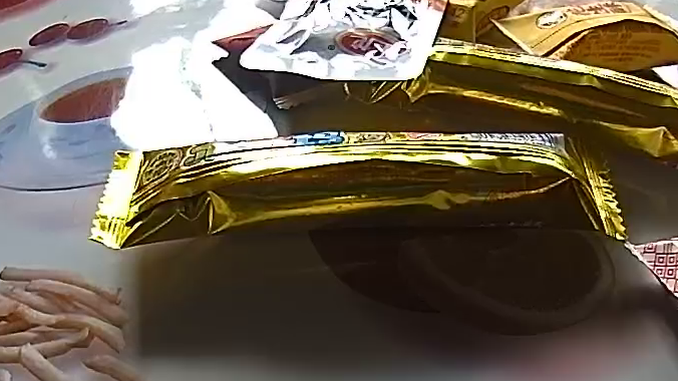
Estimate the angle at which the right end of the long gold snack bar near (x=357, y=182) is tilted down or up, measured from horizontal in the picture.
2° up
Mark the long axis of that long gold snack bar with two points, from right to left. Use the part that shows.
(x=625, y=181) and (x=90, y=198)
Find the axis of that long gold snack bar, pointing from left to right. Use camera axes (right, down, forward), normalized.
[1.00, -0.03, -0.01]
